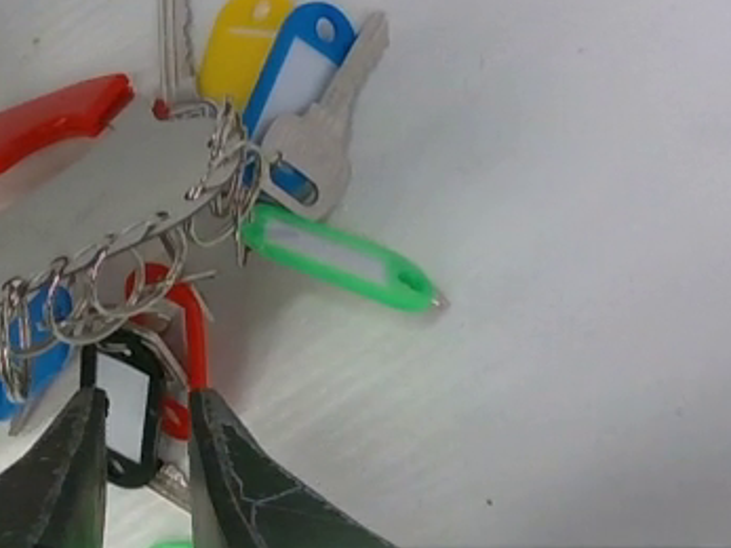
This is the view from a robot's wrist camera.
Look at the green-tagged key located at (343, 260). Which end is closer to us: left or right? the left end
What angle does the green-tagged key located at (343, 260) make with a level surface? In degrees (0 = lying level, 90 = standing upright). 19 degrees
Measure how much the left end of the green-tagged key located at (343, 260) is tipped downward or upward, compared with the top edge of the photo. upward by 23 degrees
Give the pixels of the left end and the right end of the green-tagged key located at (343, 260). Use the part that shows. (247, 219) and (443, 303)
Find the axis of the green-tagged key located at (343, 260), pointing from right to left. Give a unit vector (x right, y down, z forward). (-0.87, -0.39, -0.30)
